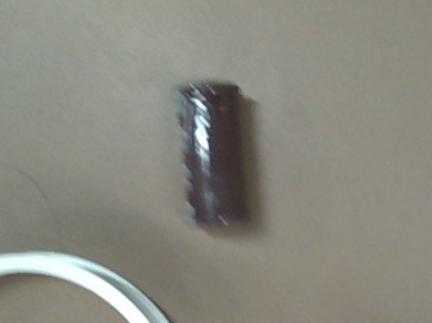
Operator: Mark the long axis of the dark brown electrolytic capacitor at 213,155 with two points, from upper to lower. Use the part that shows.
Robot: 205,81 and 221,225
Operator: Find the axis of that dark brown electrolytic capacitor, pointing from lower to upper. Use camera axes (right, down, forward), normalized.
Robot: (-0.10, -0.98, 0.14)
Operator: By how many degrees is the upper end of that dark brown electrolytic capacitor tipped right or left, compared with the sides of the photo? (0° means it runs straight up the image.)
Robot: left by 6 degrees
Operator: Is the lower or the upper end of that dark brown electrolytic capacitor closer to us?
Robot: the lower end
